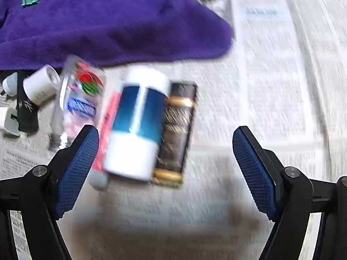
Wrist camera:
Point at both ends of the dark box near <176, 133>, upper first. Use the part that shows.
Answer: <185, 81> and <166, 186>
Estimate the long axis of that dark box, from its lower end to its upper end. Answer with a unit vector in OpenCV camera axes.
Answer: x=0.17, y=-0.97, z=0.19
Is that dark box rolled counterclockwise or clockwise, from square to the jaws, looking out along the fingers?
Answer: CW
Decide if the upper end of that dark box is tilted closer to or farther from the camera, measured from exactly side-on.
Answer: Farther
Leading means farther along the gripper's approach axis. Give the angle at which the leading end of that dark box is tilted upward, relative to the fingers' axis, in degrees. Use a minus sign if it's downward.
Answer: 49
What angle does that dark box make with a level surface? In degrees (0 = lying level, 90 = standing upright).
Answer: 1°
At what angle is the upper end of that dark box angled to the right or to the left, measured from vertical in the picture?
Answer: Right by 10°
